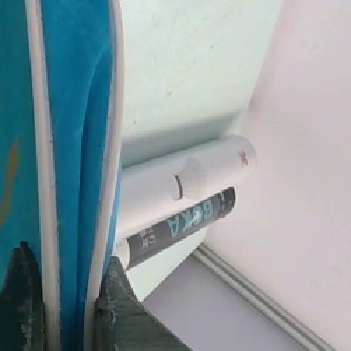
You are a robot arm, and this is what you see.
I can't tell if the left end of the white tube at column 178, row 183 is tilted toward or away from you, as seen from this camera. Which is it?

Toward

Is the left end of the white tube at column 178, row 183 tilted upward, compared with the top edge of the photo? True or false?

False

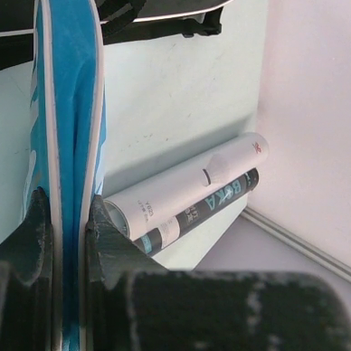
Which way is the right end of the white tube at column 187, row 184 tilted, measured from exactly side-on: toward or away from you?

Away

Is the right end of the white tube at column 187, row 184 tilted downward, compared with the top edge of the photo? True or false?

False

